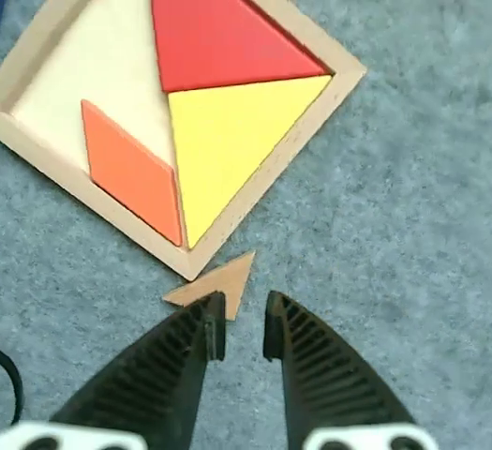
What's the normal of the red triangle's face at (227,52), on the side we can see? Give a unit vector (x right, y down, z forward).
(-0.01, 0.14, -0.99)
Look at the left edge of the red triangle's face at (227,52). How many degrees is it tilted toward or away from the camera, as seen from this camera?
3° away
